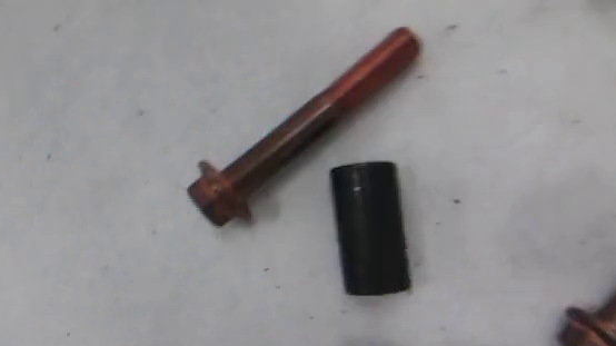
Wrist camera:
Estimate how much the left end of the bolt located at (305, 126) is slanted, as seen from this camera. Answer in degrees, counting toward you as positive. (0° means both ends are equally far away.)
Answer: 3
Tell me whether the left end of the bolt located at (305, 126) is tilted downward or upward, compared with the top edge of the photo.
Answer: down
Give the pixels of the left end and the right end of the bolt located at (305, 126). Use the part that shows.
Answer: (202, 210) and (415, 36)
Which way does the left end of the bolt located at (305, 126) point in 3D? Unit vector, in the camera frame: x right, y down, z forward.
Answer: x=-0.78, y=0.62, z=-0.01
